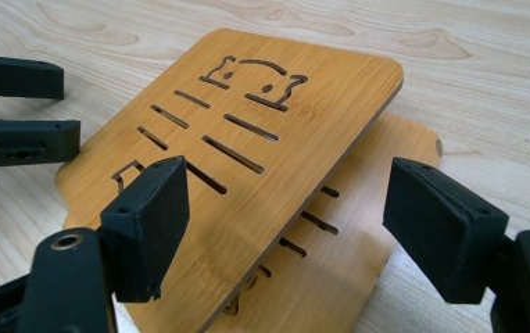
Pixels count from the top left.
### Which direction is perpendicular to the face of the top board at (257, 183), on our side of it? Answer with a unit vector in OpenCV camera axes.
[-0.29, -0.54, -0.79]

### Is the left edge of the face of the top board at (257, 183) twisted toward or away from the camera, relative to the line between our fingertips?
away

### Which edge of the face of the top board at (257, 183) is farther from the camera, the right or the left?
left

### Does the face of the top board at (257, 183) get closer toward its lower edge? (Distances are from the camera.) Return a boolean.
true

